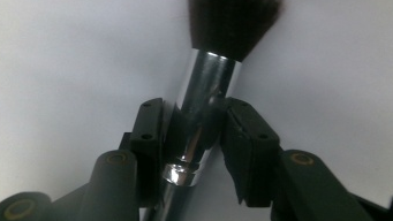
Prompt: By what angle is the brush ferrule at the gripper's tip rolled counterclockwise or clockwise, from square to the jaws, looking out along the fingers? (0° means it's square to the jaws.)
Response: CW by 14°

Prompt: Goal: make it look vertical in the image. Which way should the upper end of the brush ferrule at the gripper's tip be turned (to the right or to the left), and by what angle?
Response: turn it left by 17°

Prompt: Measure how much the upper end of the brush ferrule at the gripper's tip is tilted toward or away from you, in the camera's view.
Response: toward by 19°

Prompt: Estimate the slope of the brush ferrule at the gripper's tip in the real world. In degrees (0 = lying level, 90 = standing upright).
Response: 6°

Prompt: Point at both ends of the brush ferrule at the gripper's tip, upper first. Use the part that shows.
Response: (216, 54) and (176, 184)

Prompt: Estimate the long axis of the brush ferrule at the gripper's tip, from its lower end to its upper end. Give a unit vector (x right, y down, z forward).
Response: (0.28, -0.92, -0.27)

